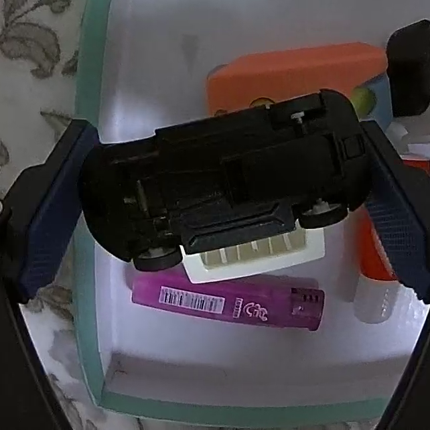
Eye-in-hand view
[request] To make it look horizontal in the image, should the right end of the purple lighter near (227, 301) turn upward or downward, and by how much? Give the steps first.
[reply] Ends: right (323, 308); left (133, 285)
Result: Turn it up by 7°
